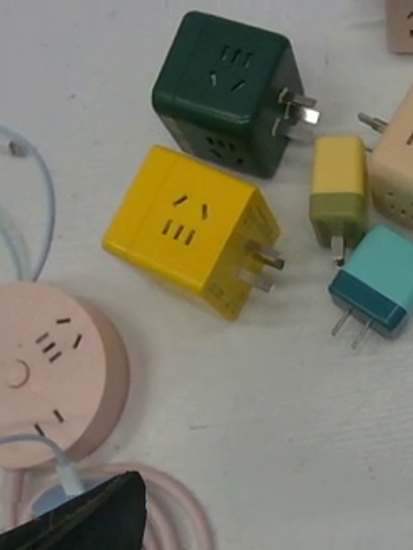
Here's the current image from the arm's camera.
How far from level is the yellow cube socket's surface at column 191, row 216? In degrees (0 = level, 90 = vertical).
1 degree
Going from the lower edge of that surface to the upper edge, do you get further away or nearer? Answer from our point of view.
further away
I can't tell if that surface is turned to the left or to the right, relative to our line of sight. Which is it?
to the left
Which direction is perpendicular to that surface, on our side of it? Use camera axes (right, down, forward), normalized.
(-0.31, -0.30, -0.90)
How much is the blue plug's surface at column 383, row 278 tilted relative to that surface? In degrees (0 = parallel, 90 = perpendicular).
1 degree
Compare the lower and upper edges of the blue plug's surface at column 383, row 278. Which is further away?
the upper edge
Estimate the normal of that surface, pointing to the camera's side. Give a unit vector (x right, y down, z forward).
(-0.29, -0.30, -0.91)
